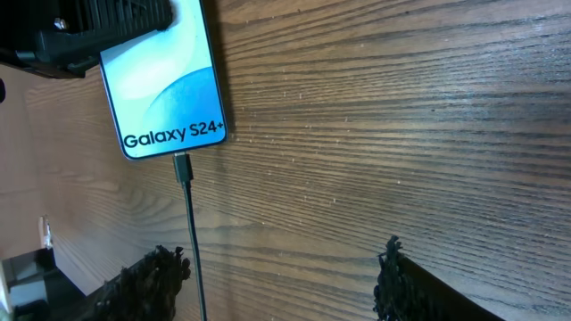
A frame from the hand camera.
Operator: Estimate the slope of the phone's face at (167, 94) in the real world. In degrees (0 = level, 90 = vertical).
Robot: 48 degrees.
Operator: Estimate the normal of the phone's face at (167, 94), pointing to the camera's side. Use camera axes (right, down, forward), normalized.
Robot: x=0.18, y=0.14, z=-0.97
